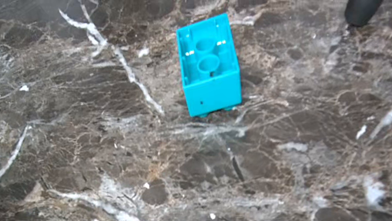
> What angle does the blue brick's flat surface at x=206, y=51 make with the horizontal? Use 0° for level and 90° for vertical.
6°
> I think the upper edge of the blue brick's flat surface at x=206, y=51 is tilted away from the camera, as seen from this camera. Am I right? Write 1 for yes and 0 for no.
1
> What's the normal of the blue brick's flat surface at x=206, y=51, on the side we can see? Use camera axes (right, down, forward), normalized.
(-0.26, -0.66, -0.71)
